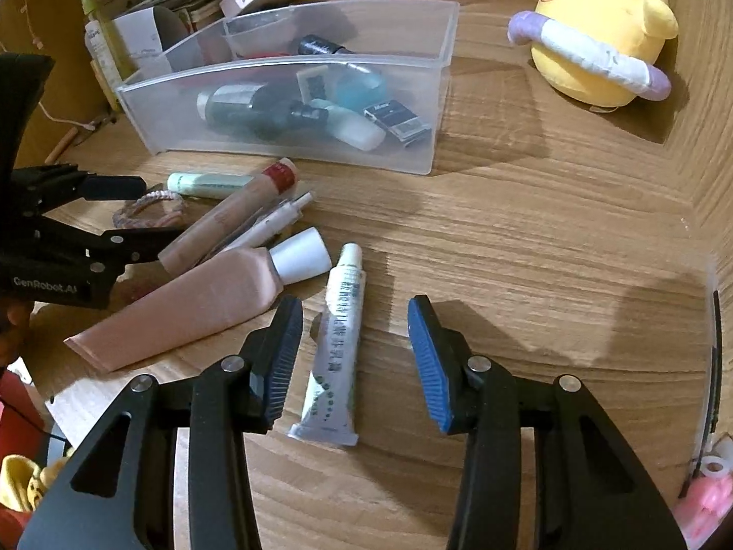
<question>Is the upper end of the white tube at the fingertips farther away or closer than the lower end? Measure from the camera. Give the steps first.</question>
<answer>Ends: upper column 352, row 243; lower column 323, row 444
Axis, lower to upper (right, down, forward): [0.09, -0.89, 0.45]
Result: Farther away.</answer>
